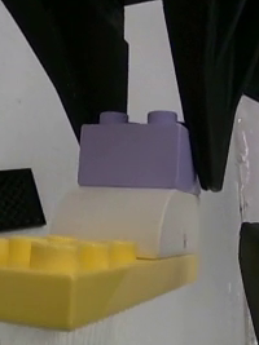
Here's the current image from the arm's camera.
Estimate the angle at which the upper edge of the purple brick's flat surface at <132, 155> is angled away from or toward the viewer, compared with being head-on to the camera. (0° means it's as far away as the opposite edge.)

away from the viewer by 12 degrees

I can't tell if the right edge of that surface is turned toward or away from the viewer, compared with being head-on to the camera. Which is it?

toward the viewer

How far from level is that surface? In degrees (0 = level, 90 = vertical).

55 degrees

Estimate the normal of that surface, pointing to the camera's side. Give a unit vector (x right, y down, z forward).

[-0.35, -0.16, -0.92]

